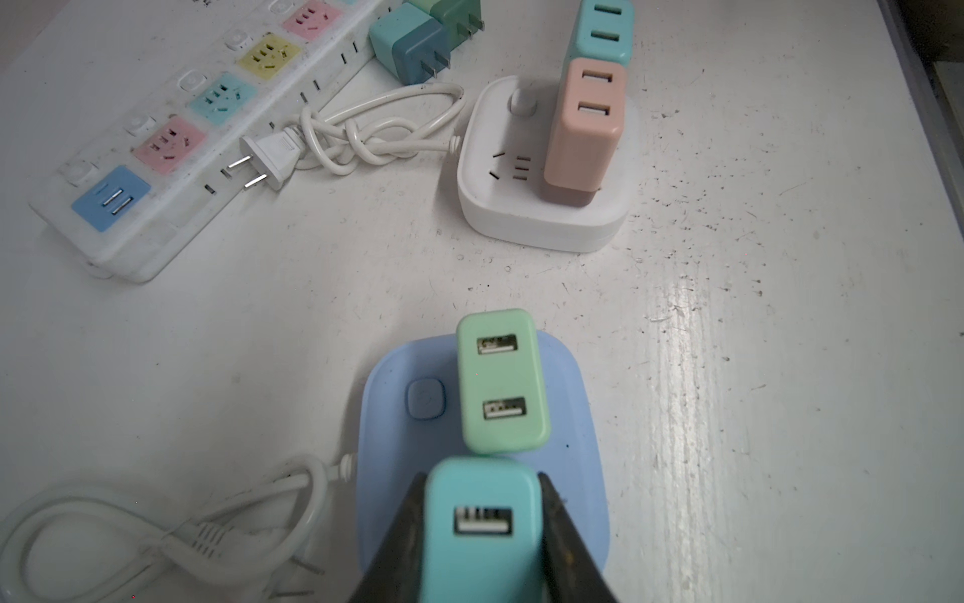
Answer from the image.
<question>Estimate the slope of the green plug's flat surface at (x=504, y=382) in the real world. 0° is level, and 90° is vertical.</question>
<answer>1 degree</answer>
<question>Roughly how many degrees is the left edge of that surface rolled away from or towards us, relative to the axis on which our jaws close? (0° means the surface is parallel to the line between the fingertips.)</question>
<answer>away by 4 degrees</answer>
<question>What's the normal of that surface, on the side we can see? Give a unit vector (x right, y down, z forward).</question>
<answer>x=-0.05, y=-0.35, z=-0.94</answer>
